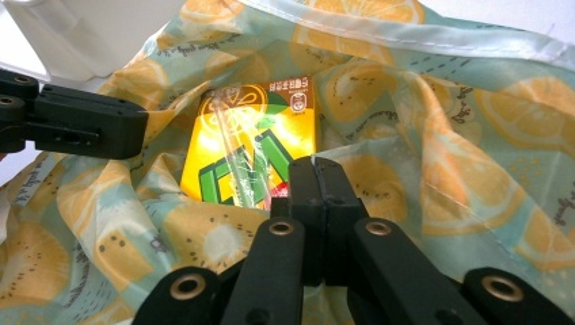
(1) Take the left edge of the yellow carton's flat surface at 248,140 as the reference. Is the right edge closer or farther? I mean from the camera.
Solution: closer
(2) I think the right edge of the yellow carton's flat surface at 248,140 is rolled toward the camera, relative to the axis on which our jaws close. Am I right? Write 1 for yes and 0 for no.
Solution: 1
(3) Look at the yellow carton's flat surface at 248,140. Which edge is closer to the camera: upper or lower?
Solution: the lower edge
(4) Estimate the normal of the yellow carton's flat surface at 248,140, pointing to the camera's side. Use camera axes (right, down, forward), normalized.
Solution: (-0.21, -0.47, -0.86)
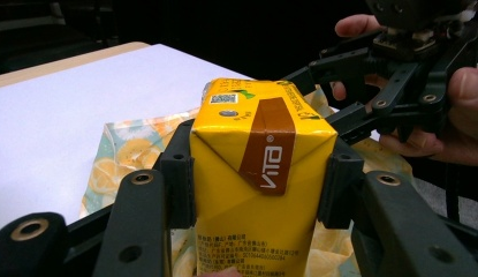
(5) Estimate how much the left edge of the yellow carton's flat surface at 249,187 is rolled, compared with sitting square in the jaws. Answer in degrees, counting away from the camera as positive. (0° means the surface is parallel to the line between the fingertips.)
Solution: 2
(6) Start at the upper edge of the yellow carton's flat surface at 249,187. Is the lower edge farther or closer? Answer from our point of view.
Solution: farther
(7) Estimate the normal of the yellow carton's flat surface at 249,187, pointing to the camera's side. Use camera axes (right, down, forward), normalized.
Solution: (-0.02, 0.43, -0.90)
